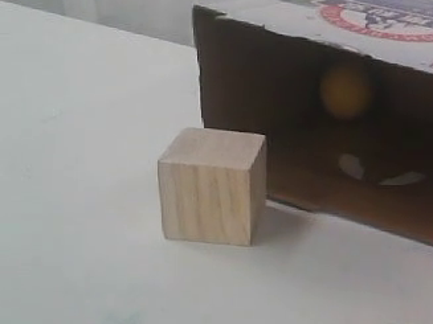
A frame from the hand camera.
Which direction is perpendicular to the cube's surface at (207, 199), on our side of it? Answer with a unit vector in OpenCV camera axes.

[-0.27, 0.43, -0.86]

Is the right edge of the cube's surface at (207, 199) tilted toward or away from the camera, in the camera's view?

Toward.

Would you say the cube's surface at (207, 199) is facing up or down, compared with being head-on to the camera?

Down.

